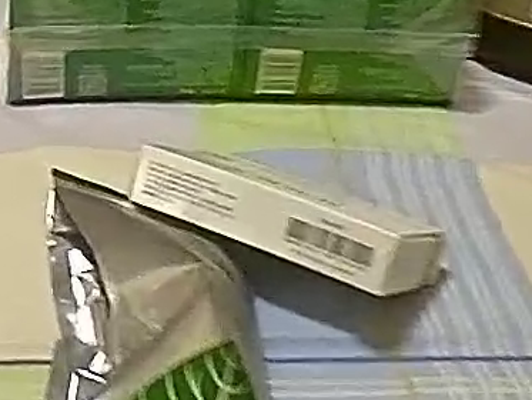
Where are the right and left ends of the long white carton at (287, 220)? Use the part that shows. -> (440, 277) and (133, 168)
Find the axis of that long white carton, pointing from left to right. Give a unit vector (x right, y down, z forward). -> x=0.88, y=0.31, z=-0.36
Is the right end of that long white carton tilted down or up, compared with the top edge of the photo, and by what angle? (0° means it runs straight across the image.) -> 20 degrees down
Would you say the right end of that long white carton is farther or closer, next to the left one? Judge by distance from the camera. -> closer
